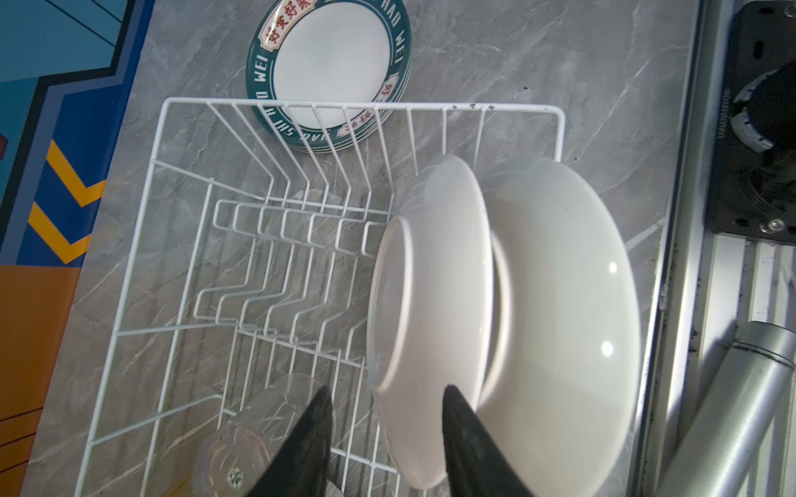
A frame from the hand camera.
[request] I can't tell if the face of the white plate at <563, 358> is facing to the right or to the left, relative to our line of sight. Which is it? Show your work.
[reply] Normal (right, down, forward): [-0.65, -0.19, -0.74]
Result: left
